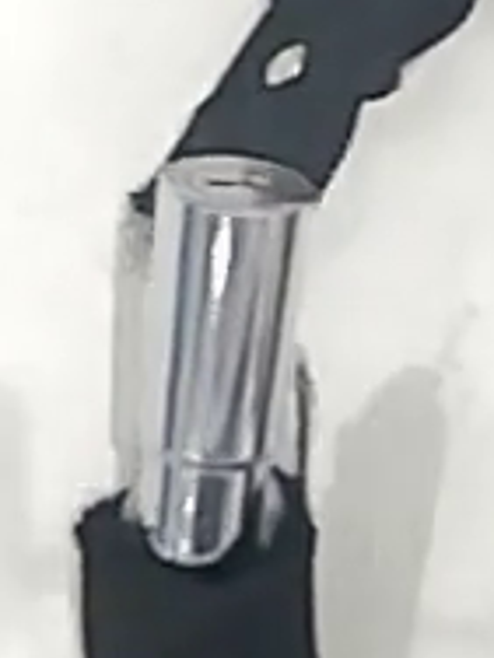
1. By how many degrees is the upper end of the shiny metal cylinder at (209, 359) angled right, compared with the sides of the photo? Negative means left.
4
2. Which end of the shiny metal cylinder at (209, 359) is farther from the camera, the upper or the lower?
the lower end
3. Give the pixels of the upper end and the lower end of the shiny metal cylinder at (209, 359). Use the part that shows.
(224, 156) and (194, 566)
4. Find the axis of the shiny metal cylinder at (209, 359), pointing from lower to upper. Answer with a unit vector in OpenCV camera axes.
(0.08, -0.99, -0.14)
